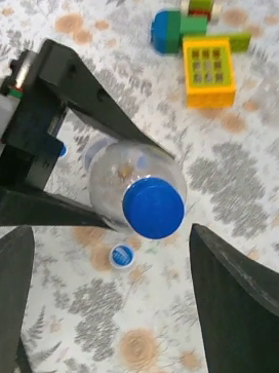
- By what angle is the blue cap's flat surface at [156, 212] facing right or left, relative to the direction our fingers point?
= 6 degrees right
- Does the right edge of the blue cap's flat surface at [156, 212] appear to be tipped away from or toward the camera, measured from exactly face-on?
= away
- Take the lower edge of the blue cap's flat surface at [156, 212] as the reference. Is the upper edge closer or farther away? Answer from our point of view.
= closer
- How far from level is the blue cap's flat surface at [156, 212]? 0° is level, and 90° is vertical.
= 39 degrees
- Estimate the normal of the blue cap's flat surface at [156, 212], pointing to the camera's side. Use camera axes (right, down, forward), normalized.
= (0.13, 0.19, -0.97)
